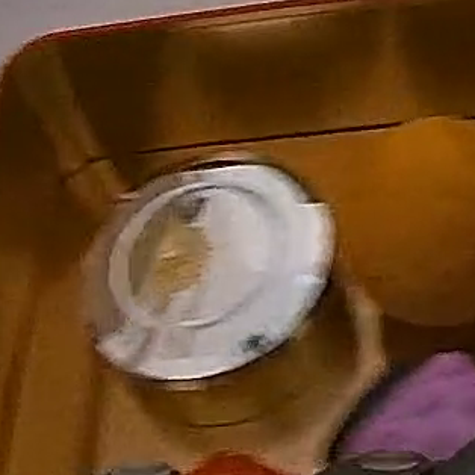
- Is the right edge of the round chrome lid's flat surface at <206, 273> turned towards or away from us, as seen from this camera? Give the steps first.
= Normal (right, down, forward): [-0.32, -0.56, -0.77]
Result: towards
